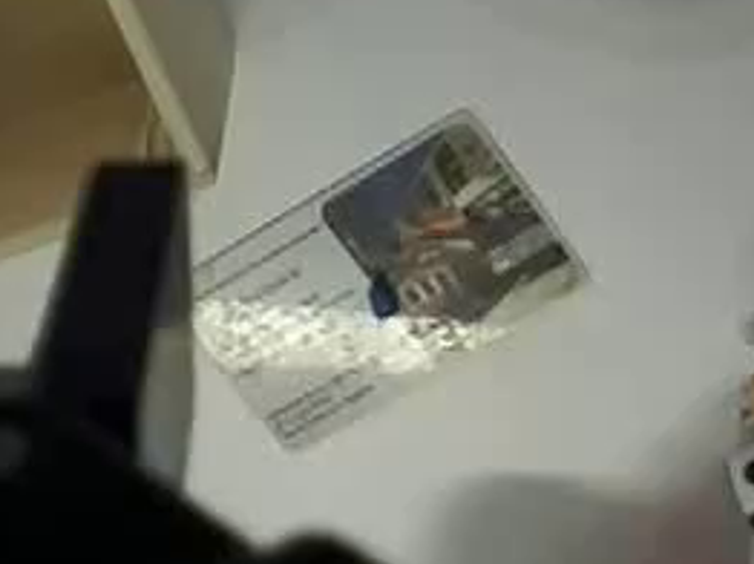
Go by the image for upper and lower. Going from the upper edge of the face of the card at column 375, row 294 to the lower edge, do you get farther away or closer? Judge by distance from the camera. farther away
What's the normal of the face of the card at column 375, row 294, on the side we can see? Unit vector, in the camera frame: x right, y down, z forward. x=-0.01, y=0.53, z=-0.85
